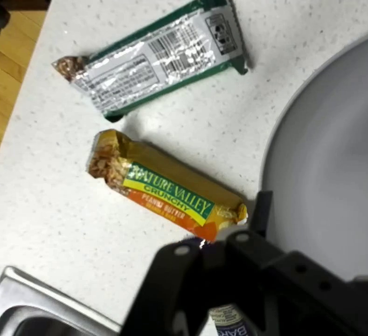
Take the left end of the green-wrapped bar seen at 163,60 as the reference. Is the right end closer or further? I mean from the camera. Closer.
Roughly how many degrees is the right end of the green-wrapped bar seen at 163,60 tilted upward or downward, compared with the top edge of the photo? 26° upward.
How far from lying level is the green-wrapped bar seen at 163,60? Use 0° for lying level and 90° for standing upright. 2°.
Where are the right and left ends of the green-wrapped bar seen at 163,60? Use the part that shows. 241,22 and 77,101
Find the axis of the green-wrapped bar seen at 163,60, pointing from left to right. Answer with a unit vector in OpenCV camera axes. x=0.79, y=-0.31, z=-0.53
